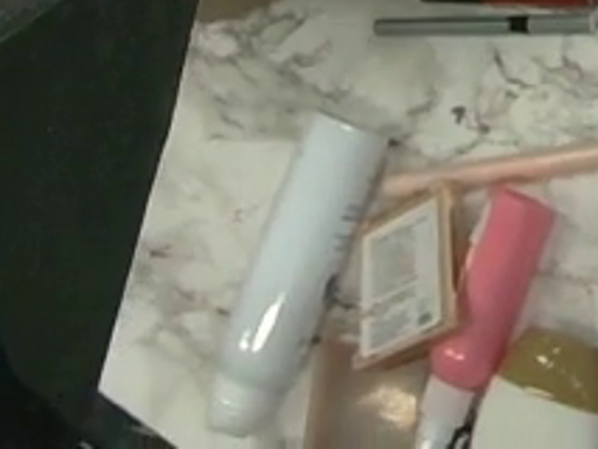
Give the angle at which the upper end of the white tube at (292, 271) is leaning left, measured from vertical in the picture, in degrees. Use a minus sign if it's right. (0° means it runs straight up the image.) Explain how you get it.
Ends: upper (351, 126); lower (227, 434)
Result: -22

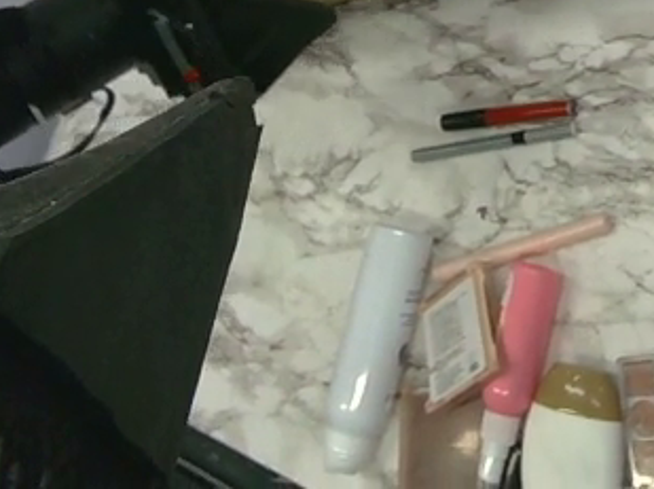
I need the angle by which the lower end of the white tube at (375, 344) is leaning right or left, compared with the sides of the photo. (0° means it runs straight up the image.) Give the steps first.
Ends: lower (345, 473); upper (401, 228)
Result: left by 13 degrees

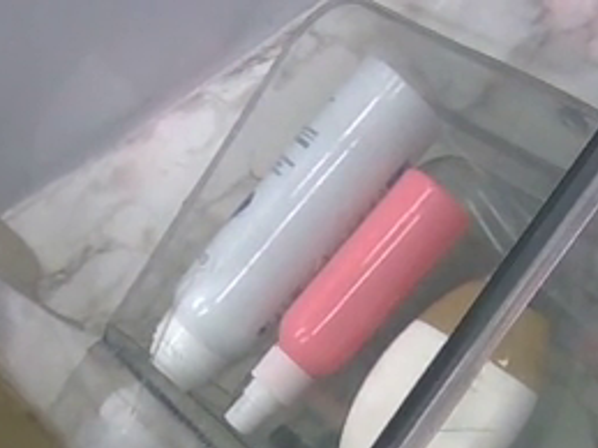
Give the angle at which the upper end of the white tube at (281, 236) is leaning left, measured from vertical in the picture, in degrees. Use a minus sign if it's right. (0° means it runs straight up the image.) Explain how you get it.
Ends: upper (403, 81); lower (171, 378)
Result: -38

